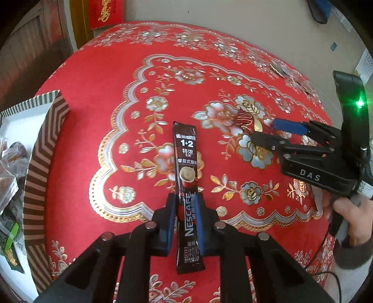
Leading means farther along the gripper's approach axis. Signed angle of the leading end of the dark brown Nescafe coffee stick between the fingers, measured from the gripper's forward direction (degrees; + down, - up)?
-54

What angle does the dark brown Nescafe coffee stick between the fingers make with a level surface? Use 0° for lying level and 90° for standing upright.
0°

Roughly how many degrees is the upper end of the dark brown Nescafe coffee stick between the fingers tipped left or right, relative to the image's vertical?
Left by 1°

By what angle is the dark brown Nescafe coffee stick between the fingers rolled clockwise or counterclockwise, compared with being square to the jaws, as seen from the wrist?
Counterclockwise by 1°

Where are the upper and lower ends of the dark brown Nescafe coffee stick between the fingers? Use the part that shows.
column 185, row 121 and column 187, row 273

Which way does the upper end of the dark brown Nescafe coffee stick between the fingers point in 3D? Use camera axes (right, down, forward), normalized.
(-0.01, -0.91, 0.41)

